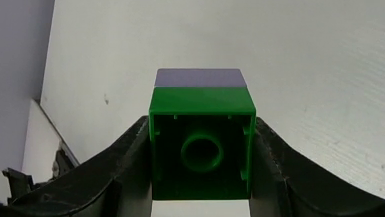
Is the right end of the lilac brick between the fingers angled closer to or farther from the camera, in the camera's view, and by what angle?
farther by 7 degrees
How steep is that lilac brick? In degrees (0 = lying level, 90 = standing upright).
58 degrees
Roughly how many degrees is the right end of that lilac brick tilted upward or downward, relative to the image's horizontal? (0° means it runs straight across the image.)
0 degrees
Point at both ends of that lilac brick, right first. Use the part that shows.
<246, 77> and <155, 77>
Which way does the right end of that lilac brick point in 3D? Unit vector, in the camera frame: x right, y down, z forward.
(0.99, -0.01, 0.10)
